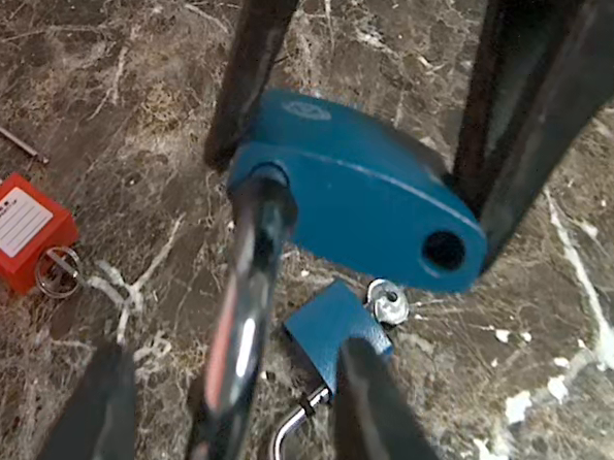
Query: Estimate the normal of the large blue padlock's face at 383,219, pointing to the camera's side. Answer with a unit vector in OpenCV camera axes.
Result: x=0.00, y=0.44, z=-0.90
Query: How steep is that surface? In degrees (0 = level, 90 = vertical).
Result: 59°
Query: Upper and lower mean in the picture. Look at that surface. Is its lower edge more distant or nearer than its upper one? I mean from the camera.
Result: more distant
